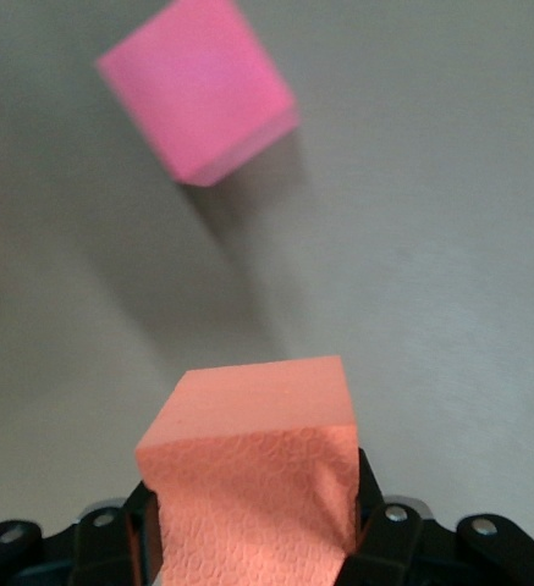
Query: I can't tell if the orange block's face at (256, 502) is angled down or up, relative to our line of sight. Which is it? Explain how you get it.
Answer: Normal (right, down, forward): [-0.10, 0.12, -0.99]
Result: Down.
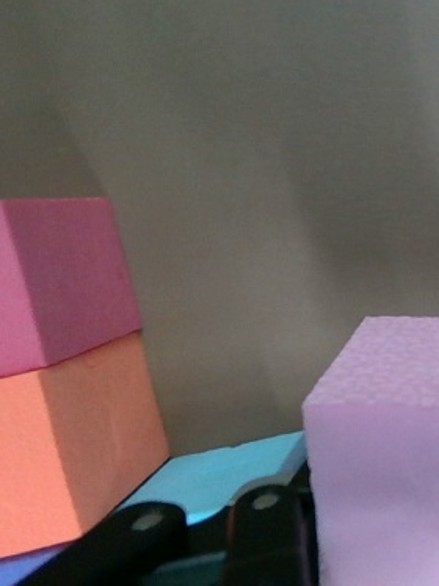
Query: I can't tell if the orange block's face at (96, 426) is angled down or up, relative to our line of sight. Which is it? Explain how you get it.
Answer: Normal (right, down, forward): [0.89, -0.18, -0.42]
Result: Up.
